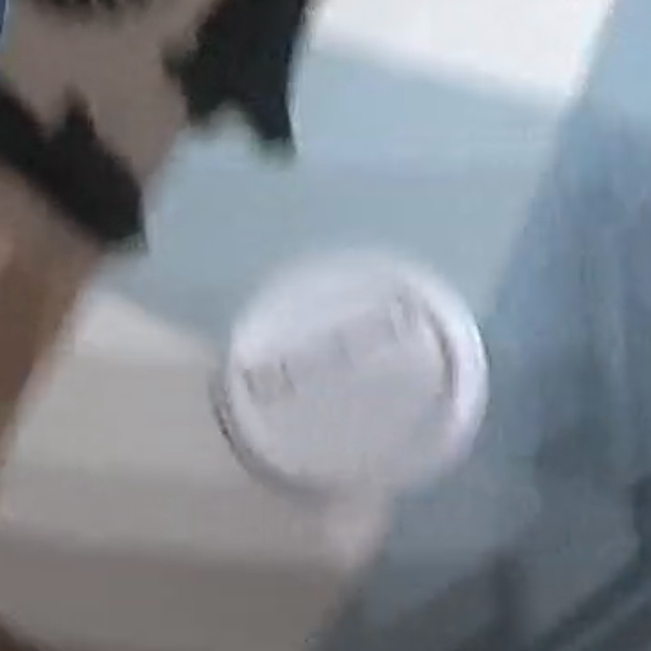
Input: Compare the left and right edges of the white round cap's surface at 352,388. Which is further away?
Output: the left edge
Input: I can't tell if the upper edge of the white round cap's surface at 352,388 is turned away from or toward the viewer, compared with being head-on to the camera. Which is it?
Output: away
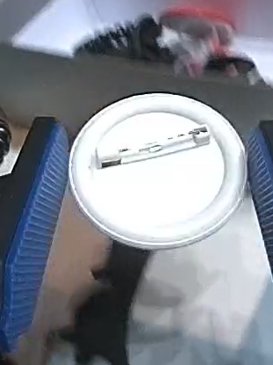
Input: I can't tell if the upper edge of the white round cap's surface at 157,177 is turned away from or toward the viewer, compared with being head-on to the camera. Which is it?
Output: away
